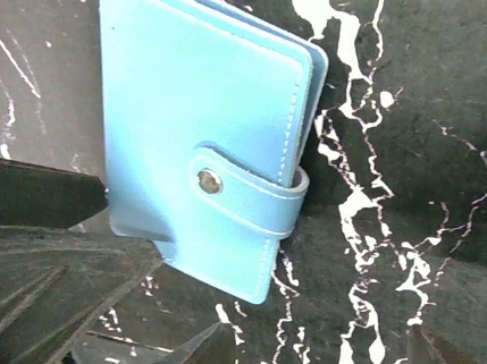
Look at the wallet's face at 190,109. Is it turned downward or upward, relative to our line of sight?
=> down
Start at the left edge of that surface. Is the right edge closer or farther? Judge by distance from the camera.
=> closer
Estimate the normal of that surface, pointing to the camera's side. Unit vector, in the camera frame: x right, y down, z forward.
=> (-0.52, 0.41, -0.75)
